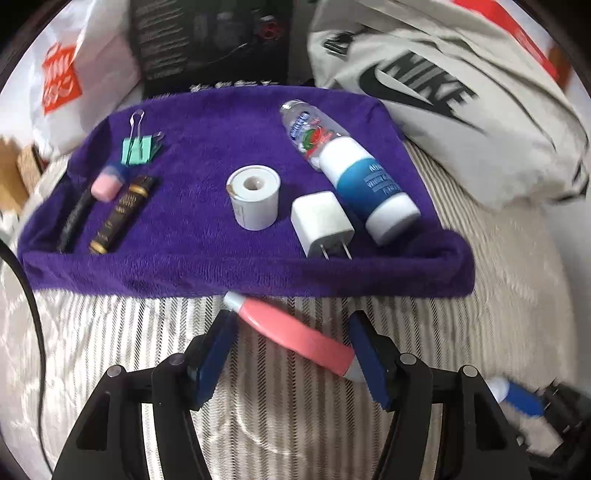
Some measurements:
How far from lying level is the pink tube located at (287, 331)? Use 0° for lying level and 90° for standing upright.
1 degree
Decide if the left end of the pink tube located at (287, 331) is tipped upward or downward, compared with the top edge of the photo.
up
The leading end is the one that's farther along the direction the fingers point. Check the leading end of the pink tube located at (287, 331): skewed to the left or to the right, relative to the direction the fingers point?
left
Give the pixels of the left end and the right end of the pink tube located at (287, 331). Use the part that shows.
(226, 294) and (351, 365)
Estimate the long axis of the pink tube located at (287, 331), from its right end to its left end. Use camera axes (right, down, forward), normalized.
[-0.87, -0.46, 0.19]
